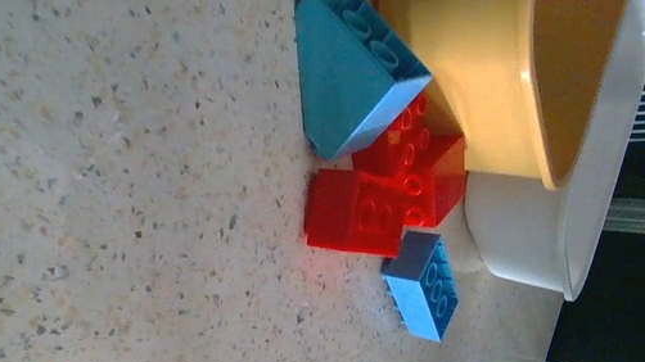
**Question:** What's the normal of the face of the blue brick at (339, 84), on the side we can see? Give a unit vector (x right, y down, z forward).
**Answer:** [-0.54, 0.24, -0.81]

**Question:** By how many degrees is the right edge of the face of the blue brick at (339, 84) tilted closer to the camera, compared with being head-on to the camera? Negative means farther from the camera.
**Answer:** 31

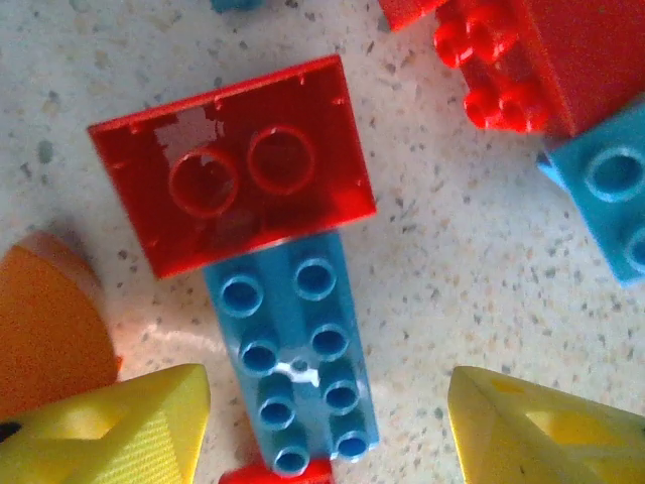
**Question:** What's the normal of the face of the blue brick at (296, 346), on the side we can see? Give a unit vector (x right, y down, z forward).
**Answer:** [0.13, 0.32, -0.94]

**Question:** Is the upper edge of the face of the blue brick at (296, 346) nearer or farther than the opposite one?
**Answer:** Nearer

